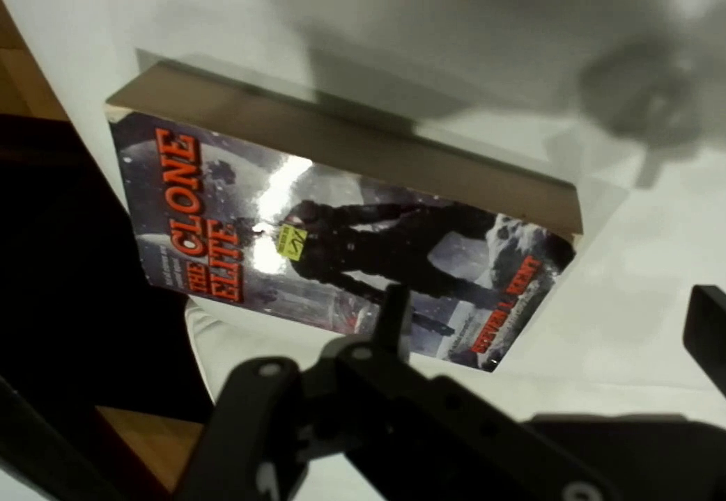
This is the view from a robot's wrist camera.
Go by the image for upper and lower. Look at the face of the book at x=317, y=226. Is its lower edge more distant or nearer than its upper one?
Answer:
More distant
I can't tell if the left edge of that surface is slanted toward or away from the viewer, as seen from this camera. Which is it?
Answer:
Away from the viewer
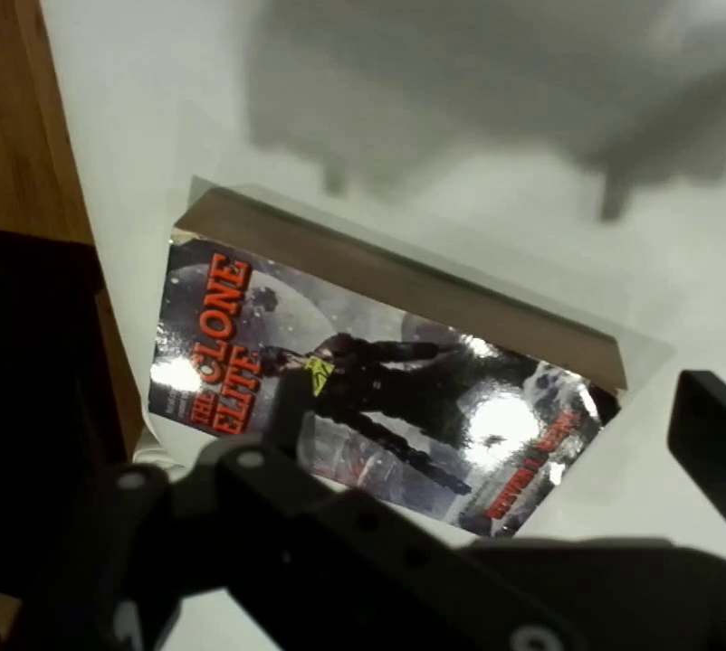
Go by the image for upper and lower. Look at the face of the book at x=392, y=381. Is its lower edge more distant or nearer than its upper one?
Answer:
More distant
